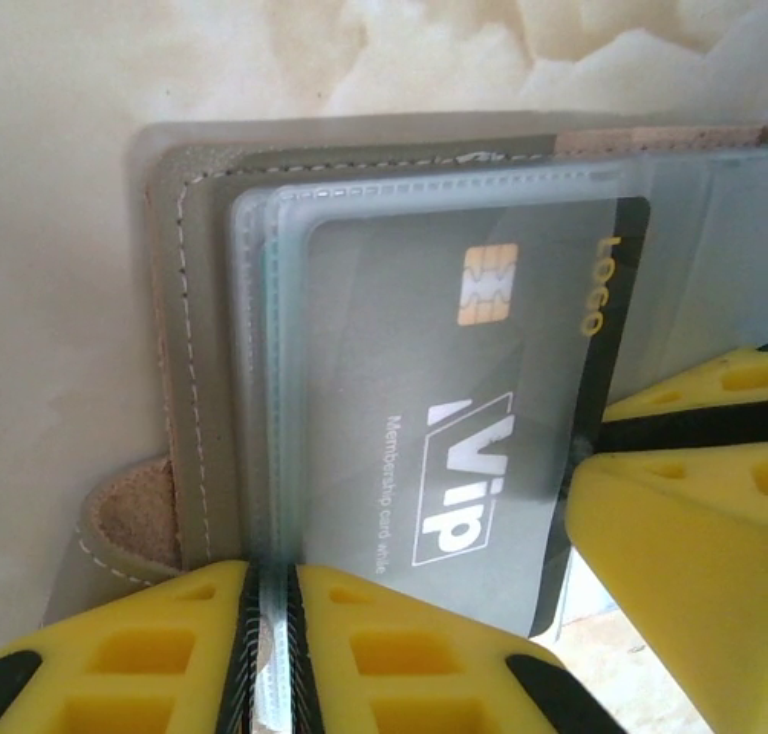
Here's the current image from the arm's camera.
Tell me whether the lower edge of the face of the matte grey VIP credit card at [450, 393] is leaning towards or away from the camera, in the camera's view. Away.
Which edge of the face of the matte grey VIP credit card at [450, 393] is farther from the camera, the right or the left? Right.
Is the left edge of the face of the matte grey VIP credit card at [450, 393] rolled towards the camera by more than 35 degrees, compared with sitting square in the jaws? No.
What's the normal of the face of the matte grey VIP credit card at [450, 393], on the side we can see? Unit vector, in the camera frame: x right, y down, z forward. [0.48, 0.34, -0.81]
